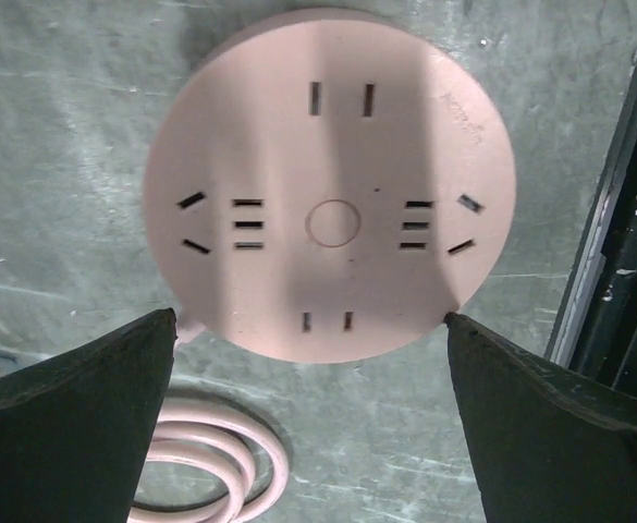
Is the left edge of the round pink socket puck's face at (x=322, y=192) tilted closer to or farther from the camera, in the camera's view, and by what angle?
5° closer to the camera
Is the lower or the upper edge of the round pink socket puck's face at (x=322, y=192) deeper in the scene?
the lower edge
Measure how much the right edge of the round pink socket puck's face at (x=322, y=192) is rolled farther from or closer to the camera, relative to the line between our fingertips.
6° farther from the camera
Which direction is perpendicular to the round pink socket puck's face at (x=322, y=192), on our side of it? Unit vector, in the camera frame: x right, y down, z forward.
(0.07, 0.52, -0.85)
